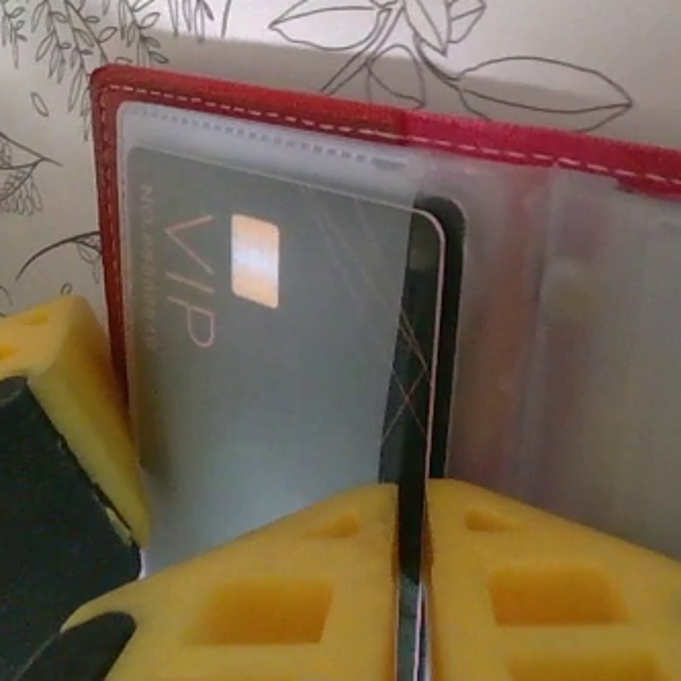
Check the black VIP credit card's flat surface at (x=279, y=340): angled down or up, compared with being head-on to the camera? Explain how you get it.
Normal (right, down, forward): (-0.61, 0.30, -0.74)
Result: down

